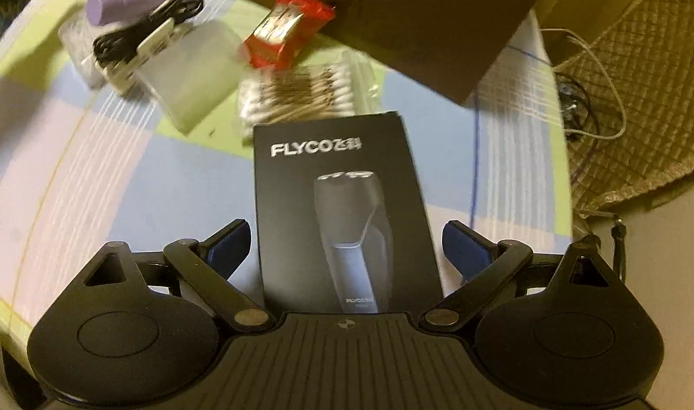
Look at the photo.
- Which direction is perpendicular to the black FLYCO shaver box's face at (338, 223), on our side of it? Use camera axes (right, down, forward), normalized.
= (0.09, -0.29, -0.95)
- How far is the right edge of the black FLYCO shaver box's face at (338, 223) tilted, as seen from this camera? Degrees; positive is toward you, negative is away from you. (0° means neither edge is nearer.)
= -4
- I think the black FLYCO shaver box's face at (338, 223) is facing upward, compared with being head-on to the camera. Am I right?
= Yes
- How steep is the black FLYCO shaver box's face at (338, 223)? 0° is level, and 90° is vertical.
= 2°
